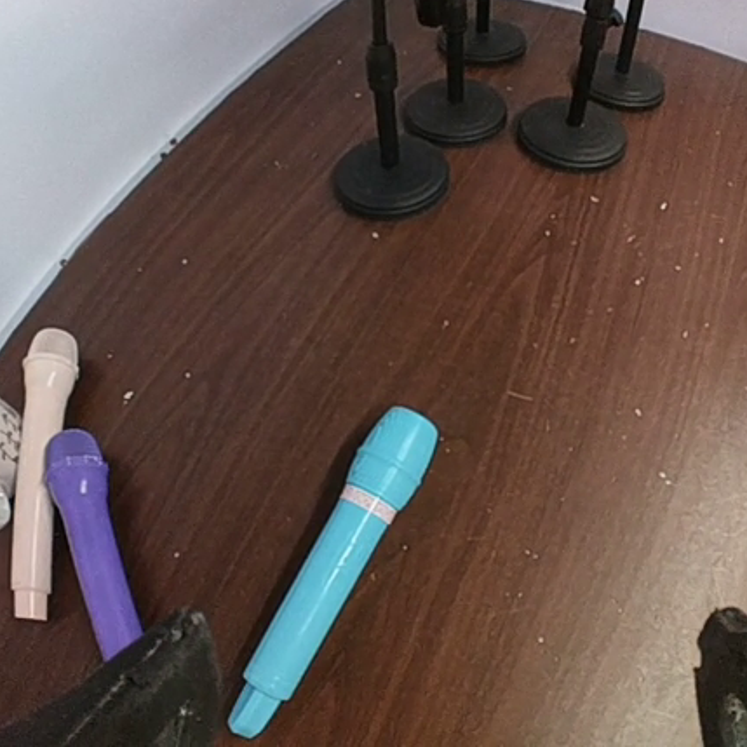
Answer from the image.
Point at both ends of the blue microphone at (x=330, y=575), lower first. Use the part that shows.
(x=239, y=736) and (x=419, y=414)
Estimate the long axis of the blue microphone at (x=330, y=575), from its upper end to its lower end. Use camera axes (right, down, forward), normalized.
[-0.49, 0.81, -0.30]
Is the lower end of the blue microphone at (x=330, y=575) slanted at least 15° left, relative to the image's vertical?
yes
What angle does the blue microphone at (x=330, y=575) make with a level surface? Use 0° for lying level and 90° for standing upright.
4°
